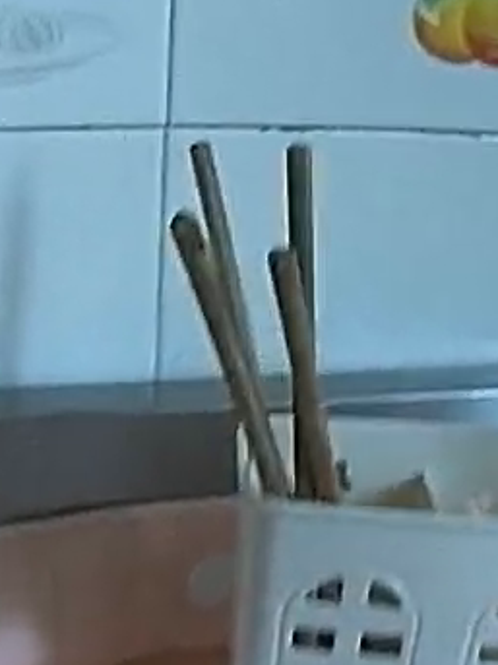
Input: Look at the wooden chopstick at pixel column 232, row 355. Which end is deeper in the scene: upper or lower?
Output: Lower
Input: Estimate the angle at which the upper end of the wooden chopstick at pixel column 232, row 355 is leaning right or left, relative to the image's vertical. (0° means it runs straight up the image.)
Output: Left by 19 degrees
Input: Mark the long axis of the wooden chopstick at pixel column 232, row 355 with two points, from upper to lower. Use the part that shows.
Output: column 182, row 211 and column 281, row 499
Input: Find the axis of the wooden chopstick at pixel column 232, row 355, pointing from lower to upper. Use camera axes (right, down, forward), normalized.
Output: [-0.25, -0.78, -0.58]
